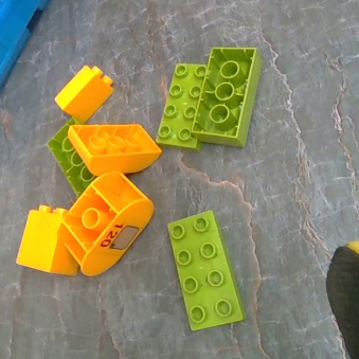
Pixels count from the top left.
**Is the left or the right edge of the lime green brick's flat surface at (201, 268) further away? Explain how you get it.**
Normal (right, down, forward): x=-0.37, y=-0.24, z=-0.90
Result: left

